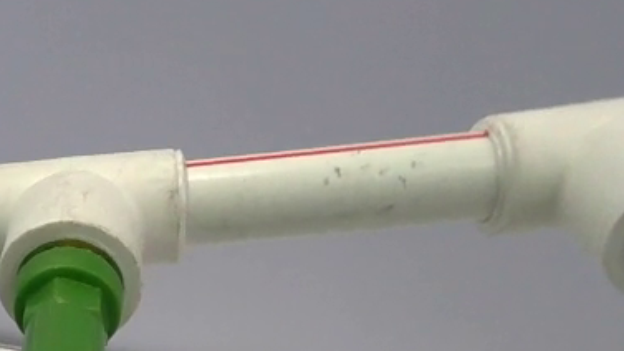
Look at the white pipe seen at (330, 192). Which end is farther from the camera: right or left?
right

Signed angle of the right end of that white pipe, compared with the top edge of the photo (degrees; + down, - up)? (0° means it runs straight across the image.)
-7

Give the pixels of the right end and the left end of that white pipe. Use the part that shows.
(497, 172) and (185, 209)

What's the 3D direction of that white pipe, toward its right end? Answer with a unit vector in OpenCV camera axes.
[0.97, -0.08, 0.24]

